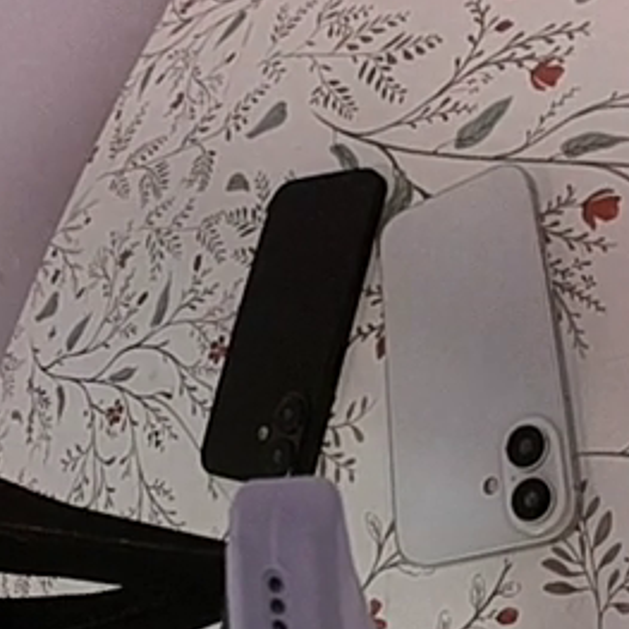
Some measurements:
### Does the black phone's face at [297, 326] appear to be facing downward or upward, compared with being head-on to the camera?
up

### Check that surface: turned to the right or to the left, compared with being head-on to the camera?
left

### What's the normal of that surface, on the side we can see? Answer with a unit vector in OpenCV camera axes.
[-0.68, -0.35, -0.65]

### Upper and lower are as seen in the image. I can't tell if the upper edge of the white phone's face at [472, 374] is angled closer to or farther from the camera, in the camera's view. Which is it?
farther

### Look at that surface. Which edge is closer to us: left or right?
right

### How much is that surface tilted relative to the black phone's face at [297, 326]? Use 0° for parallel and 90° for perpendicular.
1 deg

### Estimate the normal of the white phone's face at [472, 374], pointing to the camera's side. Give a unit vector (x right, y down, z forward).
[-0.69, -0.35, -0.63]

